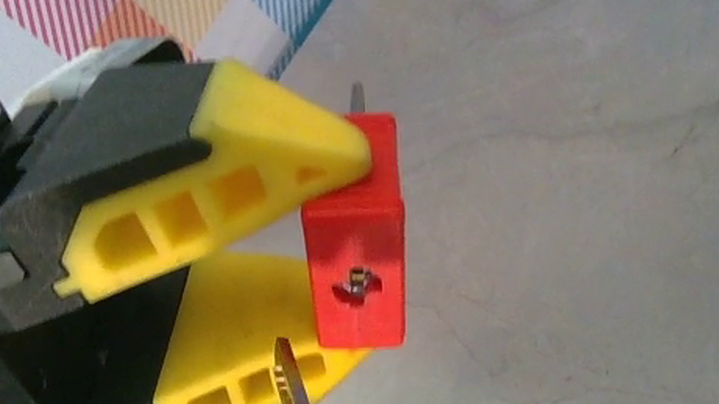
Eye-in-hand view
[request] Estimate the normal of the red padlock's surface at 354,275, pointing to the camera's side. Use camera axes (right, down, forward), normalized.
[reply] [0.05, 0.50, -0.86]
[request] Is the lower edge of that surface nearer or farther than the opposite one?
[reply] farther
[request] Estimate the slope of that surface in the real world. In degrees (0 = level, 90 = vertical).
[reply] 79 degrees
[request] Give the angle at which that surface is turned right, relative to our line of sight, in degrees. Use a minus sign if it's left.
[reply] 3
